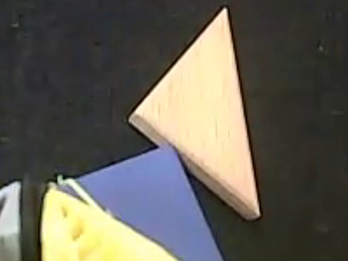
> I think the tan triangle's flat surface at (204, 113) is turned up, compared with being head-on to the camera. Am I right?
yes
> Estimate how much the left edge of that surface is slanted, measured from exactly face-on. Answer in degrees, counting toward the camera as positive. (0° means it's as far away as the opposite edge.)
17
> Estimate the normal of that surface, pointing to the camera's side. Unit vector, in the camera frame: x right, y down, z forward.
(0.25, -0.27, -0.93)
